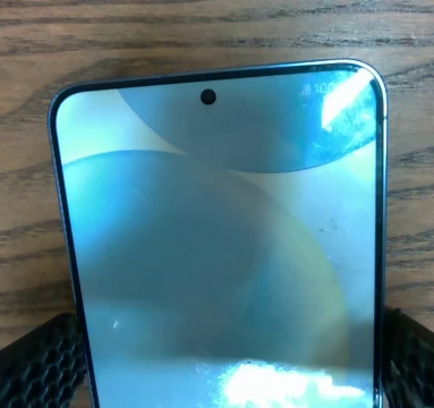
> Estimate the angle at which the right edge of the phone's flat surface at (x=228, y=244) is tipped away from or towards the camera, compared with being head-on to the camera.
2° towards the camera
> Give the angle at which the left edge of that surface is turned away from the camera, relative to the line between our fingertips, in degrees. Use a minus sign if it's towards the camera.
3
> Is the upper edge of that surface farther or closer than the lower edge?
Closer
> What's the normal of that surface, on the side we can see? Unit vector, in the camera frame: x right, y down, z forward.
(-0.06, 0.17, -0.98)
